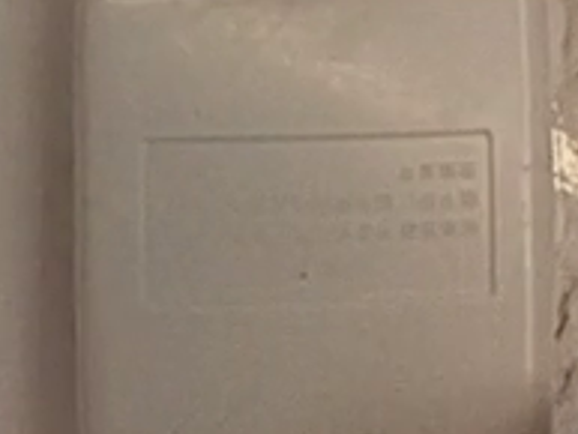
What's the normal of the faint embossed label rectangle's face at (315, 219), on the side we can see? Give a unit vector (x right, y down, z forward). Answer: [0.02, 0.09, -1.00]
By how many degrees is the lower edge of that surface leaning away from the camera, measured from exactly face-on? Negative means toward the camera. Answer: 5
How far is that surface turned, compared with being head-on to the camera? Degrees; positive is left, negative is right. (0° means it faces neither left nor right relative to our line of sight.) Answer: -3
